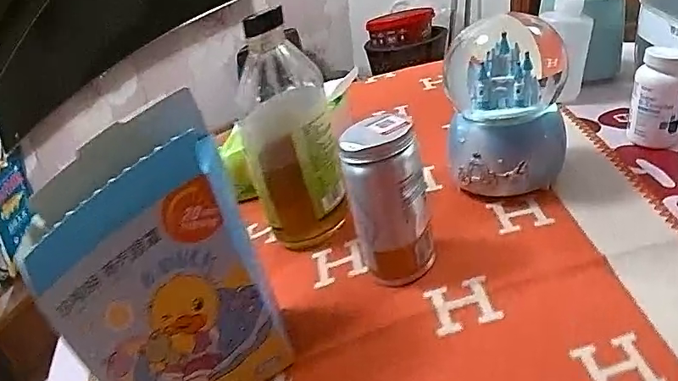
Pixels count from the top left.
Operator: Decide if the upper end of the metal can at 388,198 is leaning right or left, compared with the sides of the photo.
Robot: left
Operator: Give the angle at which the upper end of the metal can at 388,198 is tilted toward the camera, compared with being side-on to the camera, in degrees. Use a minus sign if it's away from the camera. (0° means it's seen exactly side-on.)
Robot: 27
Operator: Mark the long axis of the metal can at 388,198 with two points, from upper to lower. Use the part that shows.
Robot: 372,113 and 408,283
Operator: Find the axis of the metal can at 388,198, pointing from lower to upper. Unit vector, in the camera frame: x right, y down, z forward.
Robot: x=-0.28, y=-0.87, z=-0.40
